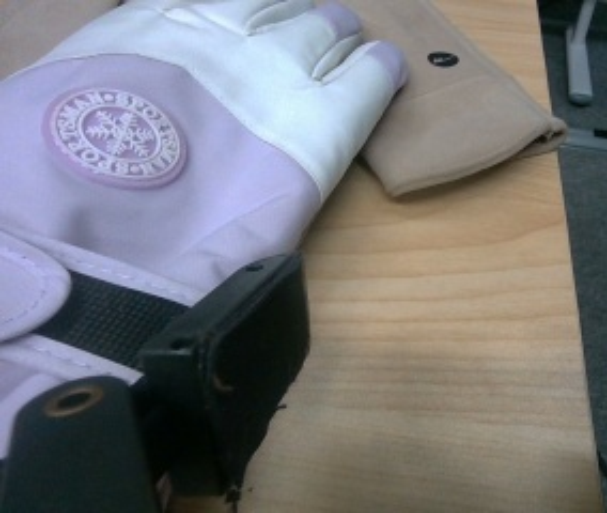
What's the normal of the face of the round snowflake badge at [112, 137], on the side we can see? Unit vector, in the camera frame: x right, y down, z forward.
x=0.18, y=-0.48, z=-0.86
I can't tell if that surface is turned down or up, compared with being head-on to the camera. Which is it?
Up
